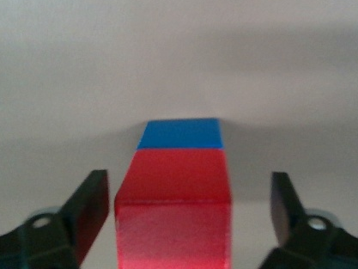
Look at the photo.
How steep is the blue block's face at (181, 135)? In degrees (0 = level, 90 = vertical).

89°

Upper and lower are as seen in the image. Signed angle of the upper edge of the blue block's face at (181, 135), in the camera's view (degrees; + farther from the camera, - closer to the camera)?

66

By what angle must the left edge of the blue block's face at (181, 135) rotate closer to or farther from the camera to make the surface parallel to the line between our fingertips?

0°

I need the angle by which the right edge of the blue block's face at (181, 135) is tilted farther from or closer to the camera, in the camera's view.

closer by 5°

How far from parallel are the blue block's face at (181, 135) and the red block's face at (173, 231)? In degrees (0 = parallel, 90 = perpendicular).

87°

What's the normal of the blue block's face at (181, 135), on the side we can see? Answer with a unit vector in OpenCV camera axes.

(-0.04, -0.92, -0.40)

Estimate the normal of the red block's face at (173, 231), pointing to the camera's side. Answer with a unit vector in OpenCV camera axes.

(-0.06, 0.35, -0.94)

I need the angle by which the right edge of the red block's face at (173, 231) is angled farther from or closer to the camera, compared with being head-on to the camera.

closer by 4°

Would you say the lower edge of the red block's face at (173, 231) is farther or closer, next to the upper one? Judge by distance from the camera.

farther

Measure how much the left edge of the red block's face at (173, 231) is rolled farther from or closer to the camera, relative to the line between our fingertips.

closer by 2°

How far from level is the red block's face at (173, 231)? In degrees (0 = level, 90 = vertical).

2°

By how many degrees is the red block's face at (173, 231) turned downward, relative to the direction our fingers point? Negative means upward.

2

